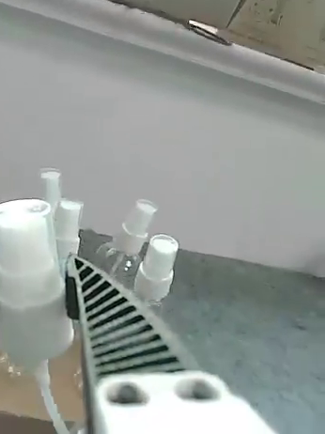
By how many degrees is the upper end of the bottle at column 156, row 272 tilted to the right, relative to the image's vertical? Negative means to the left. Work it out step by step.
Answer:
Ends: upper column 166, row 235; lower column 146, row 310
Result: 15
